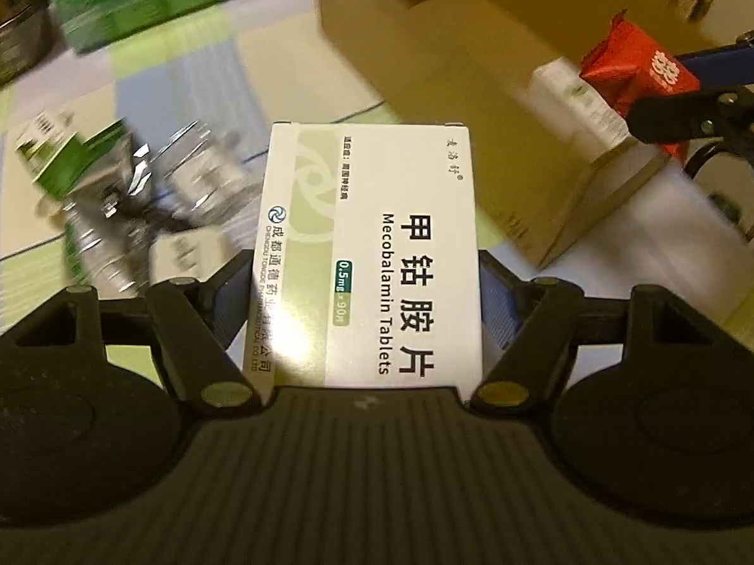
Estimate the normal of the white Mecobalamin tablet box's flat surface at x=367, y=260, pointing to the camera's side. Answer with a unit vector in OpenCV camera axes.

x=0.01, y=-0.24, z=-0.97

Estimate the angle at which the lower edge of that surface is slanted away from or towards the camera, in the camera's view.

towards the camera by 16 deg

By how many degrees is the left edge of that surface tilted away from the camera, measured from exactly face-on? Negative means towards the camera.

1

